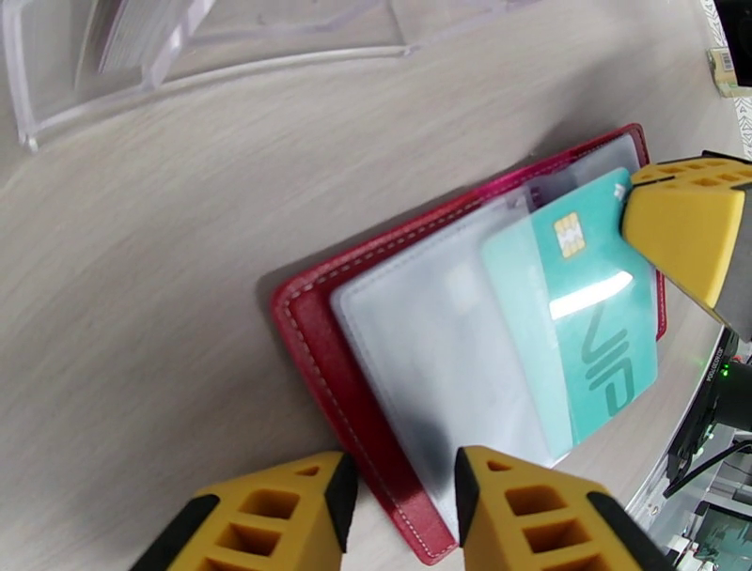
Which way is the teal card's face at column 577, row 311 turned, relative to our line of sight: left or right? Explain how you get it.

Normal (right, down, forward): [0.23, 0.23, -0.95]
Result: right

